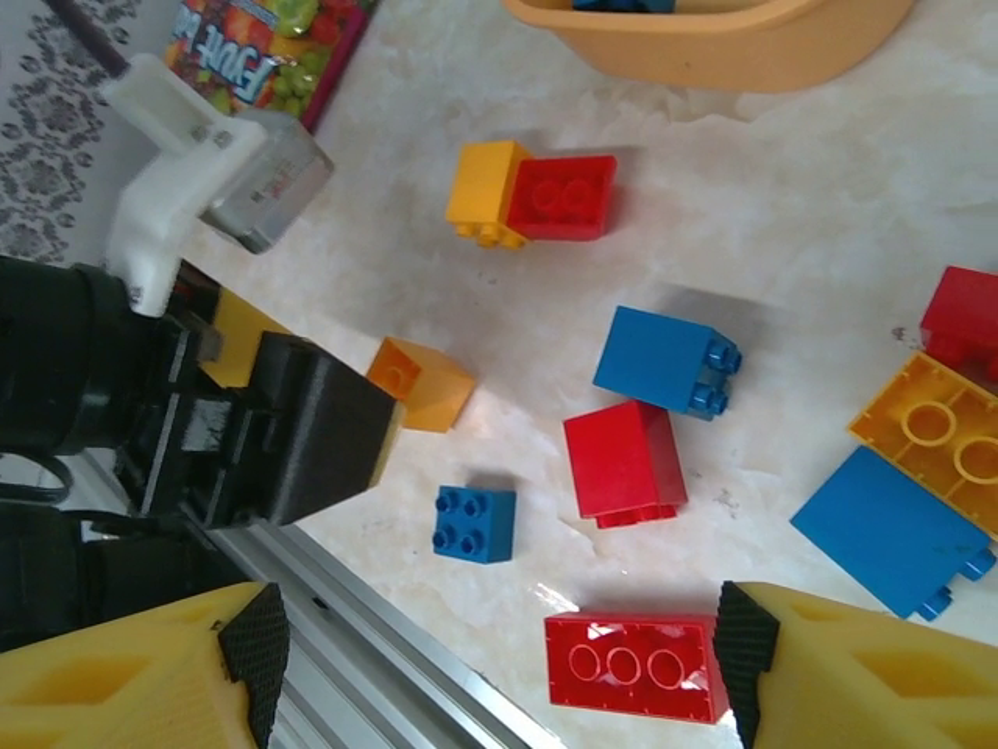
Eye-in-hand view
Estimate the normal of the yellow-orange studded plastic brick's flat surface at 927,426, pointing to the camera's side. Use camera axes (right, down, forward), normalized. (-0.55, -0.06, -0.83)
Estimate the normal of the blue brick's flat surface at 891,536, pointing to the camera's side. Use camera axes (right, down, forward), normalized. (-0.59, -0.14, -0.79)
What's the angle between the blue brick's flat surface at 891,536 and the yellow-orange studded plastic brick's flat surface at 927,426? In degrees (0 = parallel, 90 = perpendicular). 5°.
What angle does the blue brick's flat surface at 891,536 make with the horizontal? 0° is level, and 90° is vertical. 1°.
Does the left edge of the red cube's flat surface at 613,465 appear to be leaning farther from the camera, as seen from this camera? Yes.
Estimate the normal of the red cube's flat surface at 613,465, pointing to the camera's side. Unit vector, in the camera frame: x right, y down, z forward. (-0.58, -0.16, -0.80)
